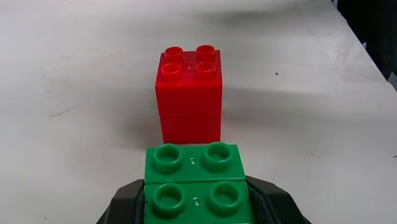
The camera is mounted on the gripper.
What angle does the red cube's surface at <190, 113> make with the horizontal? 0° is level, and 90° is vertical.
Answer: 87°
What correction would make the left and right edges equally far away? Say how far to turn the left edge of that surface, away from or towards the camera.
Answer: Turn it 3° towards the camera
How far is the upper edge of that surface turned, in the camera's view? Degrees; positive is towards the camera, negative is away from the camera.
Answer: 35
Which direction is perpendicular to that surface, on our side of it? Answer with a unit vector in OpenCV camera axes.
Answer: [-0.02, 0.57, -0.82]
